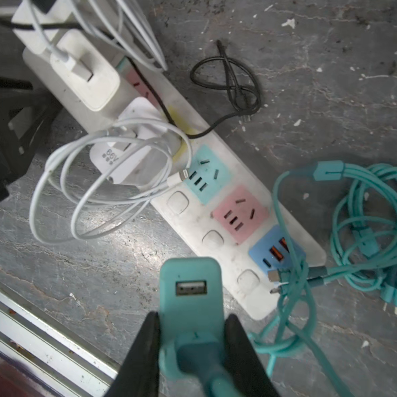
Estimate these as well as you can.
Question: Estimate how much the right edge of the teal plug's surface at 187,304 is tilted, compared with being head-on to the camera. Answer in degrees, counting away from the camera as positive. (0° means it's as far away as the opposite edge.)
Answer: 4

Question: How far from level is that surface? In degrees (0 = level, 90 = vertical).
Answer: 26°.

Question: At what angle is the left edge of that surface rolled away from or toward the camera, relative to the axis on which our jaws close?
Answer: Toward the camera by 5°.

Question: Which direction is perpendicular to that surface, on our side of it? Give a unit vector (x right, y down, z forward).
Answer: x=0.11, y=-0.30, z=-0.95

